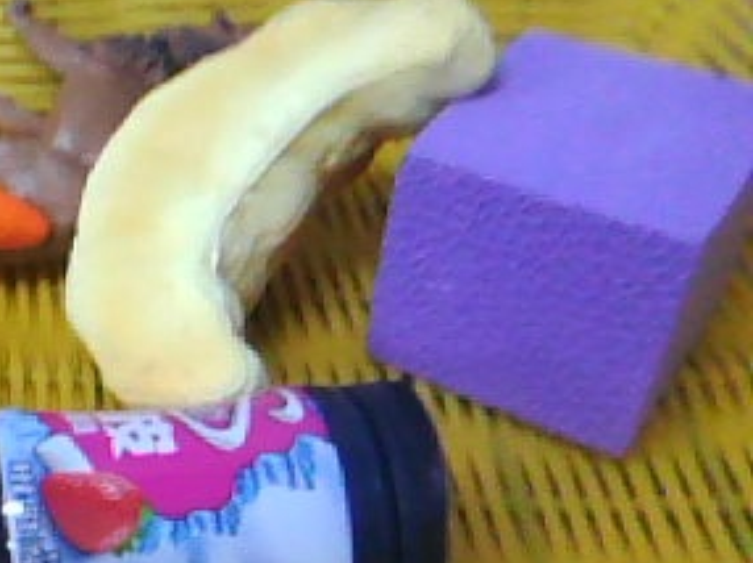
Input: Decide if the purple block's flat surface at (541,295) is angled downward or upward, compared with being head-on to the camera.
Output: Down
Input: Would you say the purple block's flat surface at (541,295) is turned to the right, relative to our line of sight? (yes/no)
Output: No
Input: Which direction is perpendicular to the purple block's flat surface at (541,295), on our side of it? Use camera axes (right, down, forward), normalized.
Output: (-0.43, 0.51, -0.74)
